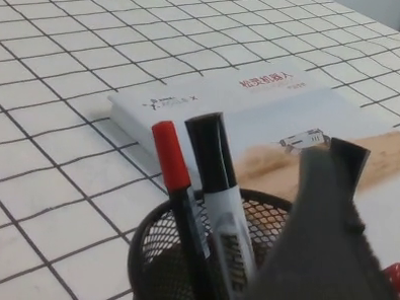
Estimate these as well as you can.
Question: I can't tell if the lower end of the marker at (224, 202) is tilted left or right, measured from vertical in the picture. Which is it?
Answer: right

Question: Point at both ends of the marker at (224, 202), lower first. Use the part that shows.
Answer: (245, 296) and (204, 115)

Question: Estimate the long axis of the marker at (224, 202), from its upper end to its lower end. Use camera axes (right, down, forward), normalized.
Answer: x=0.23, y=0.97, z=0.06

